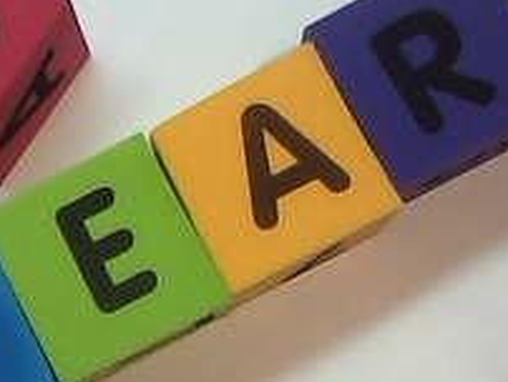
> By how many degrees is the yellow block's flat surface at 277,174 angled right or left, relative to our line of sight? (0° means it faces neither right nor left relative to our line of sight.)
Right by 3°.
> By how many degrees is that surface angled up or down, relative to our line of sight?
Up by 11°.
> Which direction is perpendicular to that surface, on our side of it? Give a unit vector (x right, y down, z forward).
[0.03, -0.17, -0.98]
